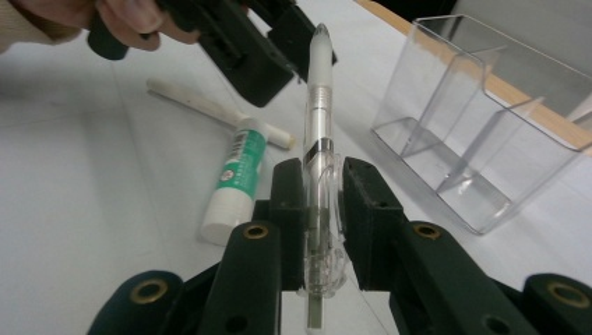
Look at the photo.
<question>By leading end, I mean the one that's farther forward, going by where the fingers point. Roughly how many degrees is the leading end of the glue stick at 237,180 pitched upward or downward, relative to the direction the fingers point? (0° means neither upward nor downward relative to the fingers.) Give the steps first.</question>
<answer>Ends: upper 258,120; lower 216,244
Axis, lower to upper (right, down, forward): (0.12, -0.71, 0.69)
Fingers: (-0.01, -0.31, 0.95)
Result: 28° upward</answer>
